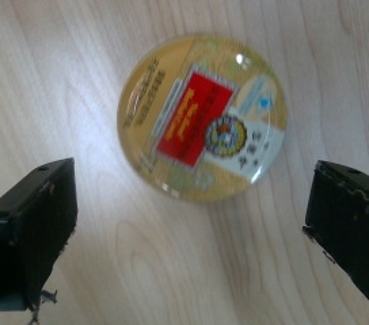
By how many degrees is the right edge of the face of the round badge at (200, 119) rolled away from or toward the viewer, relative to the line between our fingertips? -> toward by 2°
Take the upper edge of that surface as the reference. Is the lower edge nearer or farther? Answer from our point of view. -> farther
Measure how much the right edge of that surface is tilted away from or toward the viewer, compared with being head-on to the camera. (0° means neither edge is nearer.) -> away by 5°
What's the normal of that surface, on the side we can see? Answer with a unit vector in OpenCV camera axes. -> (0.03, 0.28, -0.96)
